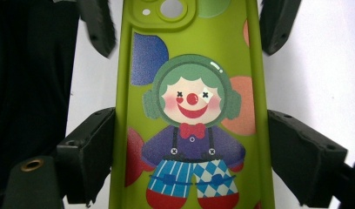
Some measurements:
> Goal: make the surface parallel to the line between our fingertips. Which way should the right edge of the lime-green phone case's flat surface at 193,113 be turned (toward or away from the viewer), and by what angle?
turn it away from the viewer by 1 deg
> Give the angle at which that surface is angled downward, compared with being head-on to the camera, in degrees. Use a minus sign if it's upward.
-8
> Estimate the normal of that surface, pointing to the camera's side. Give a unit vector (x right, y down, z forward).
(0.03, -0.19, -0.98)
